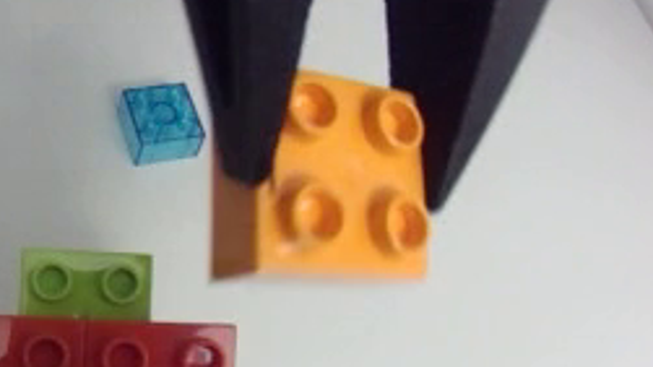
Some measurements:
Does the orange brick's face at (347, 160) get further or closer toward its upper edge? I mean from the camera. further
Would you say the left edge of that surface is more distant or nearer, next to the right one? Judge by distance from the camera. nearer
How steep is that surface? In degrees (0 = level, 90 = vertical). 13 degrees
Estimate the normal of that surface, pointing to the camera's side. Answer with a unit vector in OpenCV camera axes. (0.49, -0.25, -0.83)
